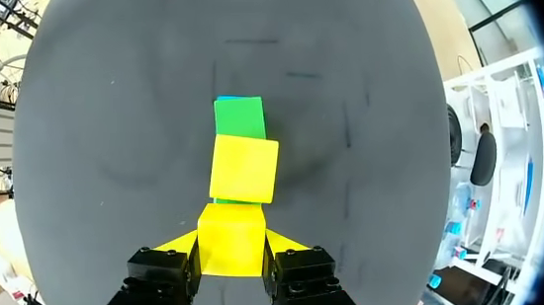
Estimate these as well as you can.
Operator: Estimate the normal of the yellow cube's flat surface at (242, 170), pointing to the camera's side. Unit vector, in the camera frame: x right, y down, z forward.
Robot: [0.17, -0.02, -0.98]
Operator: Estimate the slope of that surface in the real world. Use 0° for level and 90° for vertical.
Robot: 0°
